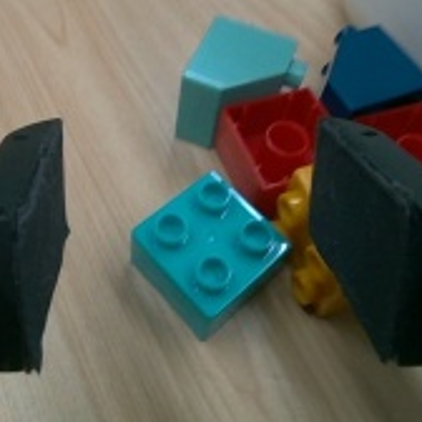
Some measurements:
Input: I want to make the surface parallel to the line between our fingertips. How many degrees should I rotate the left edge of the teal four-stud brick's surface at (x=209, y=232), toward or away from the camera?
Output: turn it 1 deg away from the camera
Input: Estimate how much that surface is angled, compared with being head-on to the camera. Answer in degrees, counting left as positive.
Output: -8
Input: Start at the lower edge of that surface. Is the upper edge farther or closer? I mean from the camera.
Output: farther
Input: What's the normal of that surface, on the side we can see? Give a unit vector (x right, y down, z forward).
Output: (0.13, -0.45, -0.88)
